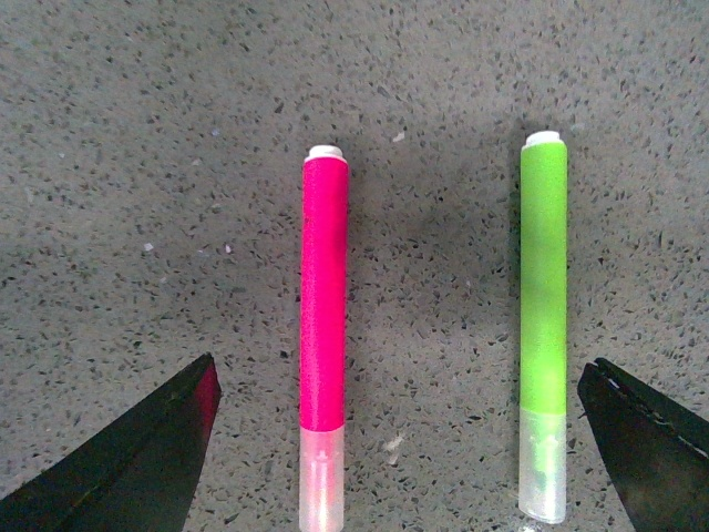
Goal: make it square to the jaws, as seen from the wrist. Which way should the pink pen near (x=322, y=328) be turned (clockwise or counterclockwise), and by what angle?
0°
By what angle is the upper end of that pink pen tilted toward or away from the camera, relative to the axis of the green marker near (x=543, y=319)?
1° toward the camera
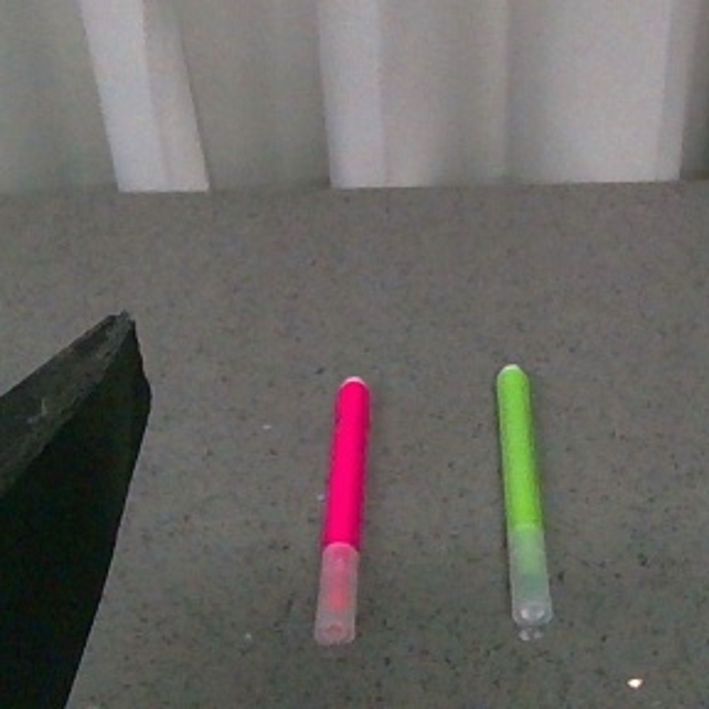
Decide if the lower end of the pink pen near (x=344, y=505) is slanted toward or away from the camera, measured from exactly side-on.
Toward the camera
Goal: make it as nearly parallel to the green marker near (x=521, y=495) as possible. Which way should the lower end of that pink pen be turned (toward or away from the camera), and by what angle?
0°
